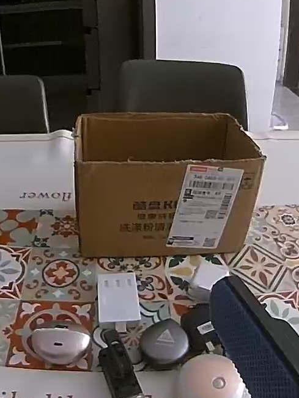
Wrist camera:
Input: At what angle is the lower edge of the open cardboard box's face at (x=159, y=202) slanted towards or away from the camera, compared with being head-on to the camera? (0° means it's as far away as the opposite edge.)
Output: Away from the camera by 37°
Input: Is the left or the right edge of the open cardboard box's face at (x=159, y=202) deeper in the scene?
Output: The right edge
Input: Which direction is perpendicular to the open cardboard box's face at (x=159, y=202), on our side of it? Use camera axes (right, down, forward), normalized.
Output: (0.12, 0.59, -0.80)
